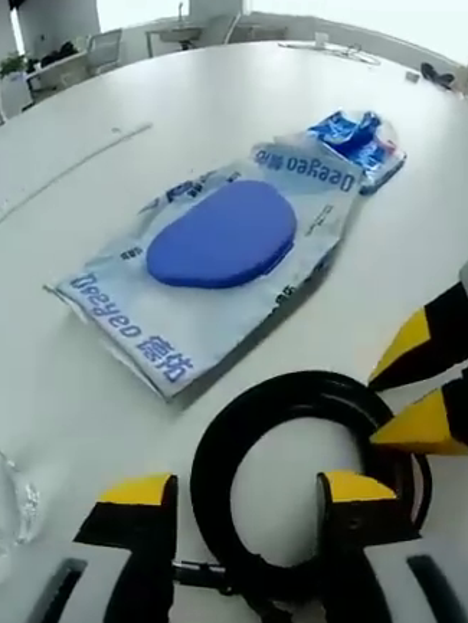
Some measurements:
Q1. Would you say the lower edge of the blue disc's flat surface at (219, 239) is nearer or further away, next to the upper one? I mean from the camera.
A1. Nearer.

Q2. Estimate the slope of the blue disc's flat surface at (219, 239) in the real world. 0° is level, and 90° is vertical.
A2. 1 degree.

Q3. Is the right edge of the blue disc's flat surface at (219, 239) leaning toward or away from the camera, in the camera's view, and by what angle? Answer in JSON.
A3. {"direction": "toward", "degrees": 5}

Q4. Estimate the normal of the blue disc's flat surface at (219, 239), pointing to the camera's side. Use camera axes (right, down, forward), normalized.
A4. (-0.03, -0.54, -0.84)

